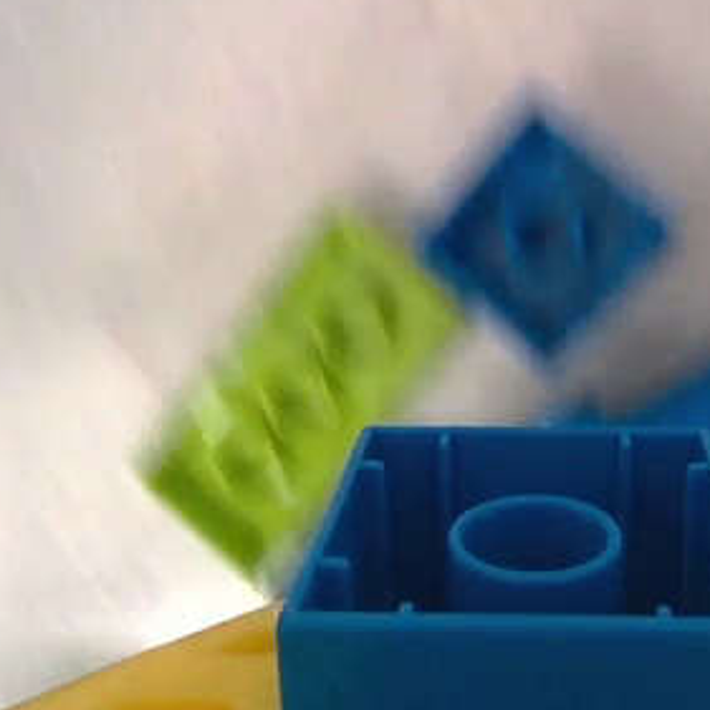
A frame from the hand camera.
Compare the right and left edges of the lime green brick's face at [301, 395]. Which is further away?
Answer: the left edge
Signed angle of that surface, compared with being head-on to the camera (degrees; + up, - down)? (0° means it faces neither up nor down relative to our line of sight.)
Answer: -6
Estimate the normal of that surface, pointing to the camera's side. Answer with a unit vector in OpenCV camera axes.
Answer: (-0.38, 0.06, -0.92)
